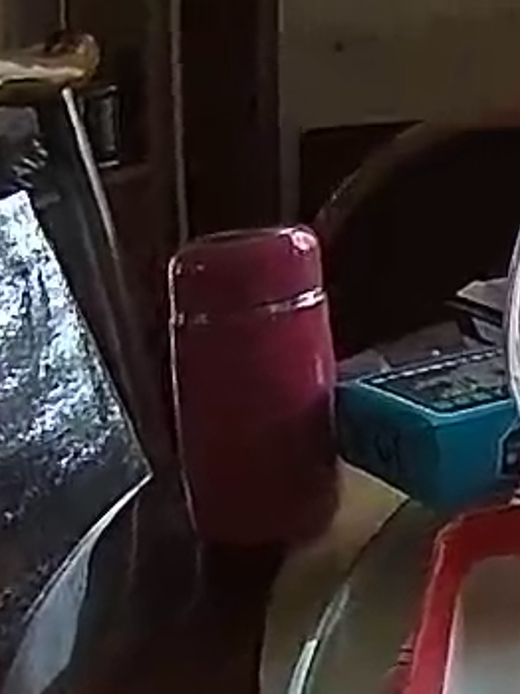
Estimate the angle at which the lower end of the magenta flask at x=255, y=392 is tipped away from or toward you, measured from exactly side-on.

Away from me by 9 deg

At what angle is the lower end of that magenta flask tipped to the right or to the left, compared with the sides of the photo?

To the right by 2 deg

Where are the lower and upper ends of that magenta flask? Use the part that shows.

x=265, y=558 and x=251, y=227

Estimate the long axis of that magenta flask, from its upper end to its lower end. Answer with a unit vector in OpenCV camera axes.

x=0.07, y=0.99, z=0.12

